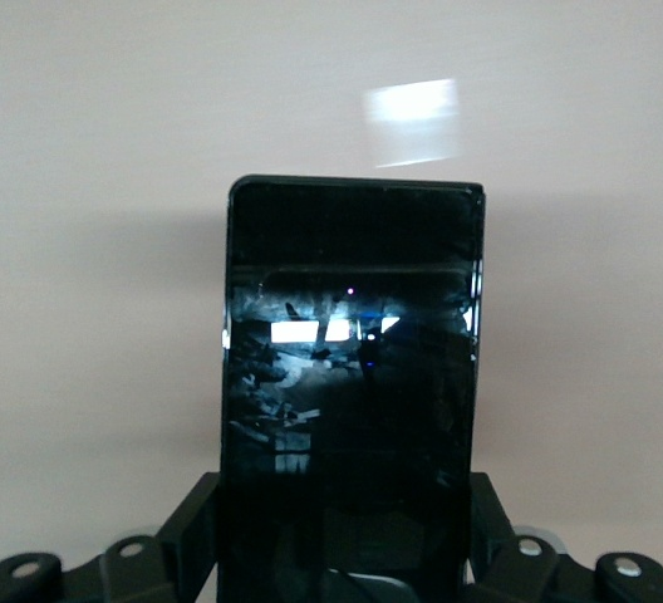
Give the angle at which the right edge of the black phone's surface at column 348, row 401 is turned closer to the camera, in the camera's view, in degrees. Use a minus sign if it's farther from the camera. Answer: 4
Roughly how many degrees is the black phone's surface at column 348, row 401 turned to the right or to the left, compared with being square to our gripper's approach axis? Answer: 1° to the left
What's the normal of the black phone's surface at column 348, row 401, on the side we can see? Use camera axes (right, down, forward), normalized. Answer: (-0.11, 0.04, -0.99)
